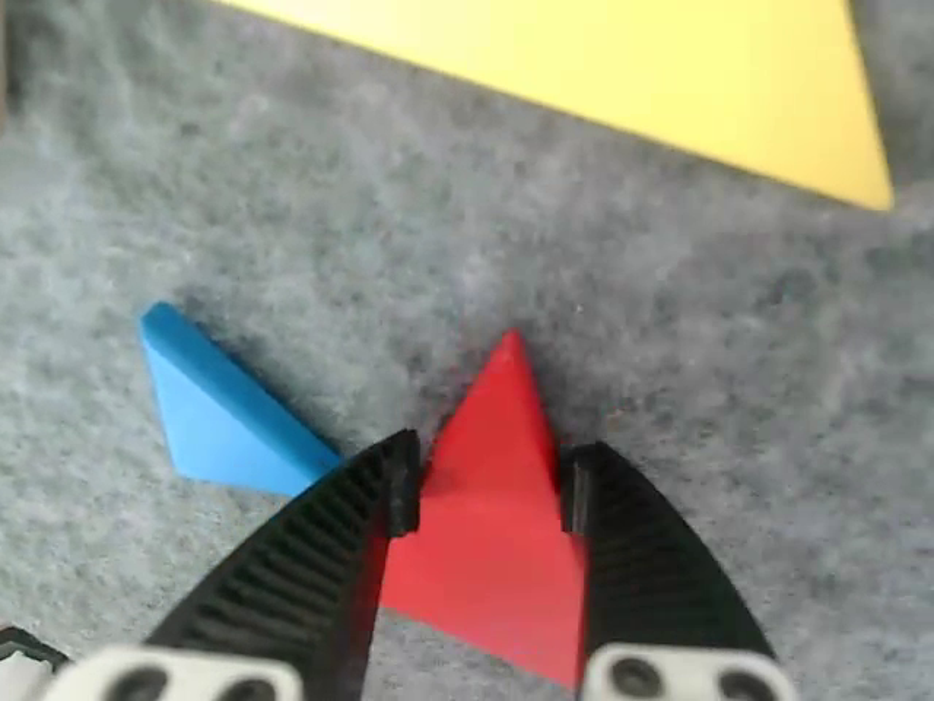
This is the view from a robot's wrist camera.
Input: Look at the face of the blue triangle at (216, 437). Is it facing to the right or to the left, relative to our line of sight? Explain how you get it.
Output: Normal (right, down, forward): [-0.20, 0.57, -0.80]
Result: Left
